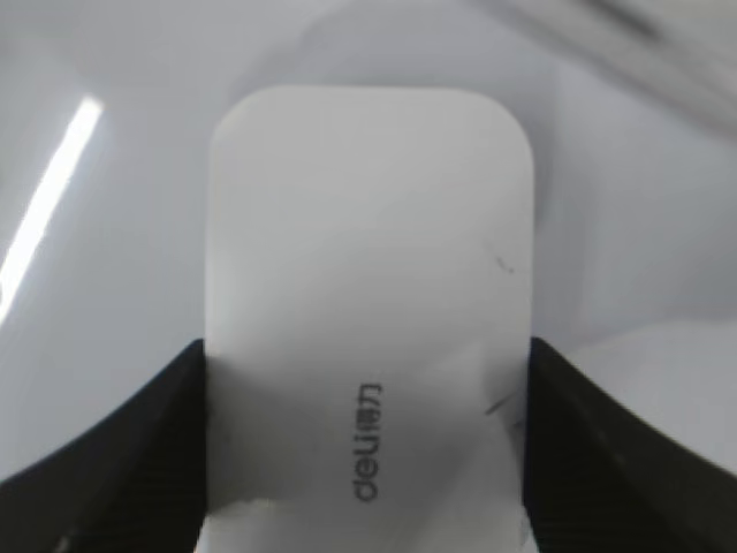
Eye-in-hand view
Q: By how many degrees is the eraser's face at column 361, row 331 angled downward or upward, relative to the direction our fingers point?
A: upward by 22 degrees
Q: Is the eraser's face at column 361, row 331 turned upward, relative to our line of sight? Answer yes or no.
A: no
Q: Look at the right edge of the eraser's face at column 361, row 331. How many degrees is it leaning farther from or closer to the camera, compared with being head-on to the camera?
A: closer to the camera by 1 degree
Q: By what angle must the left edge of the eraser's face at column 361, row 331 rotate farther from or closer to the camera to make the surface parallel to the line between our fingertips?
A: turn it closer to the camera by 1 degree
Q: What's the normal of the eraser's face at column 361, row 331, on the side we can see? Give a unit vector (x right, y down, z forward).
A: x=0.00, y=0.07, z=-1.00
